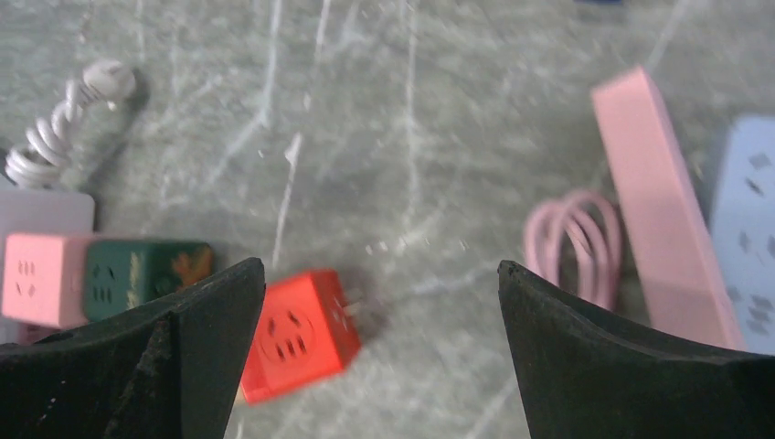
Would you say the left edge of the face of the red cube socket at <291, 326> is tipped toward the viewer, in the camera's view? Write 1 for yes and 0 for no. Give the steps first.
Normal (right, down, forward): (-0.15, -0.10, -0.98)
Result: 0
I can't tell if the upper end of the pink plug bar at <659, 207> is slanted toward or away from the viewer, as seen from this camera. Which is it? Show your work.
Ends: upper <622, 73>; lower <697, 351>
Axis, lower to upper (right, down, forward): (-0.08, -0.96, 0.26)
Result: away
